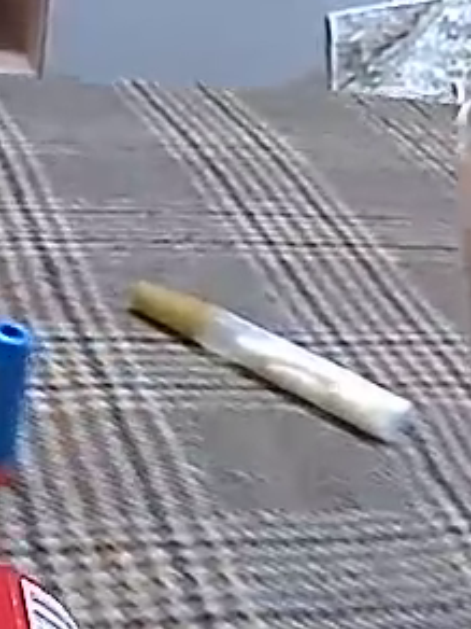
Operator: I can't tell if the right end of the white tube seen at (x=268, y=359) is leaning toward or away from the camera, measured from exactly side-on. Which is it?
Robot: Toward
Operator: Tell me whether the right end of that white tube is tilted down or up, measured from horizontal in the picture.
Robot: Down
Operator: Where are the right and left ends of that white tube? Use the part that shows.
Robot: (x=408, y=431) and (x=125, y=290)
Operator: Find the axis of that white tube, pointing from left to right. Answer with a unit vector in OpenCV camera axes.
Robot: (0.79, 0.37, -0.49)
